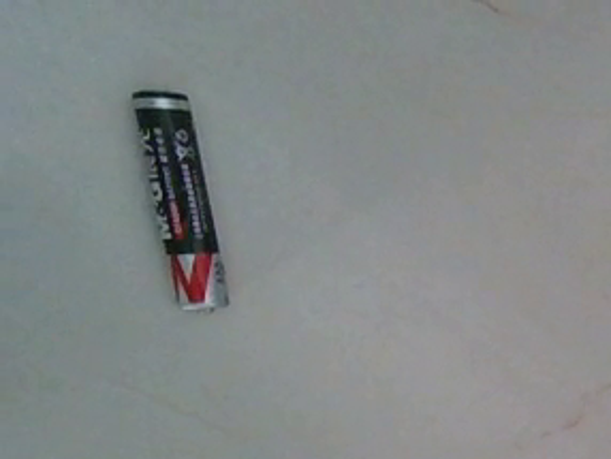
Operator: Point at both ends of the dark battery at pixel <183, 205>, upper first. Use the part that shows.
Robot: <158, 90> and <205, 311>
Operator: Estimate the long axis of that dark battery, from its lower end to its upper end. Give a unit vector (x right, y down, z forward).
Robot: [-0.10, -0.99, 0.01]
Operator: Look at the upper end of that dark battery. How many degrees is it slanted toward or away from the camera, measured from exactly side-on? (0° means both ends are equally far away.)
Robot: away from the camera by 2 degrees
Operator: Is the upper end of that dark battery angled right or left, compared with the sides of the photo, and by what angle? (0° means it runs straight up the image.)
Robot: left by 12 degrees
